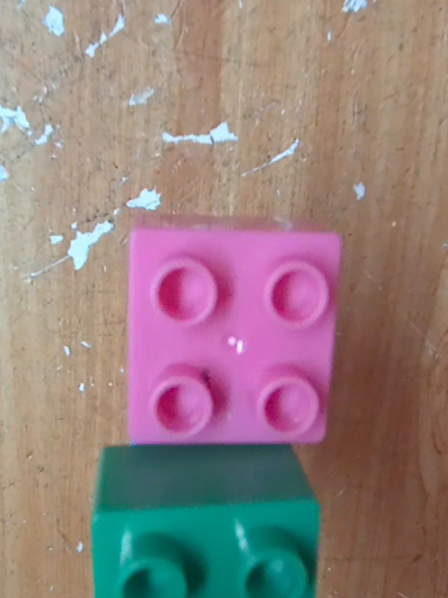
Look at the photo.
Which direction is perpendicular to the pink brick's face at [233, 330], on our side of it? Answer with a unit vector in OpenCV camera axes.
x=0.07, y=0.18, z=-0.98
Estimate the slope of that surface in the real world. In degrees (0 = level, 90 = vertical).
6 deg
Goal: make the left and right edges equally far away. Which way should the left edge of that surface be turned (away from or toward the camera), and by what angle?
turn it away from the camera by 5 deg
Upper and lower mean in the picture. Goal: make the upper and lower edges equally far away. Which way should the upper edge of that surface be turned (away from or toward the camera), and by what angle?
turn it away from the camera by 13 deg
